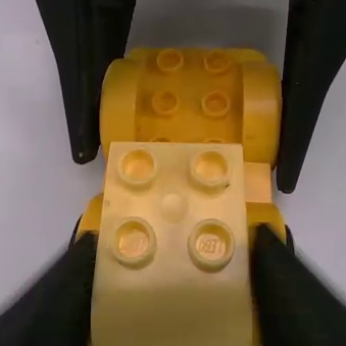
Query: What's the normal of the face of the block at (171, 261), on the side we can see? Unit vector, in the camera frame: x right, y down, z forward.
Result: [-0.04, -0.37, -0.93]
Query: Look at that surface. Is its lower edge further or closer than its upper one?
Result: closer
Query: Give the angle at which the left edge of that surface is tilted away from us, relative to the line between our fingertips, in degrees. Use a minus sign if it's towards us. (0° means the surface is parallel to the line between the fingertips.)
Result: 2
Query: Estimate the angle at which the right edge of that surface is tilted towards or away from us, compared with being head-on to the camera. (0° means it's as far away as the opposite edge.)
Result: towards by 3 degrees
